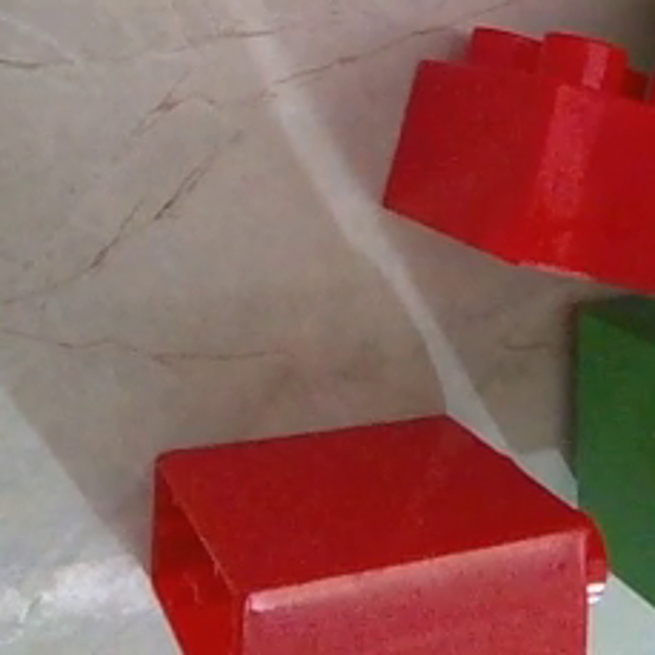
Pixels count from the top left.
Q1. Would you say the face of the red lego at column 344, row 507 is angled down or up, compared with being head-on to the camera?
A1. up

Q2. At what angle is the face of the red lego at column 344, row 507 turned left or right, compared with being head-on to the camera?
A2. 6 degrees right

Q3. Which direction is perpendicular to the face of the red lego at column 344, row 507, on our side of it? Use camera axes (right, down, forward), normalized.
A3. (0.05, -0.95, -0.31)

